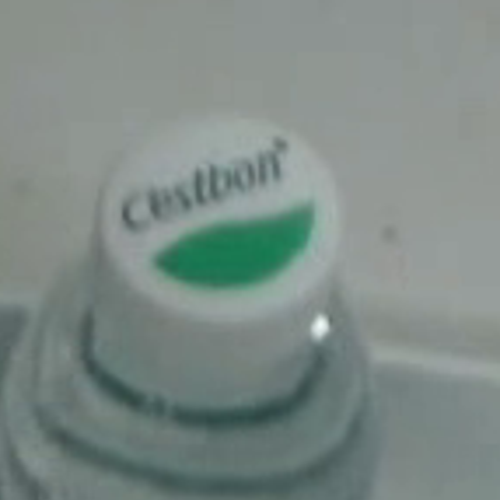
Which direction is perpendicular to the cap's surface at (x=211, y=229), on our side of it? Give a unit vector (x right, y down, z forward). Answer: [0.05, -0.35, -0.94]
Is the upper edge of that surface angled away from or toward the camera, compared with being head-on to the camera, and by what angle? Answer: 21° away from the camera.
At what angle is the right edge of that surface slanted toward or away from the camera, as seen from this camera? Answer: 2° away from the camera.
